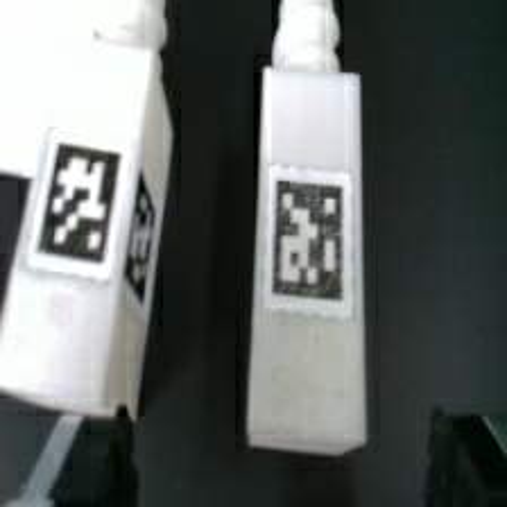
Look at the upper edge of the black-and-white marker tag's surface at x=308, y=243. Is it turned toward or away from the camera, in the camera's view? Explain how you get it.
Normal (right, down, forward): x=-0.01, y=-0.34, z=-0.94
Result: Away.
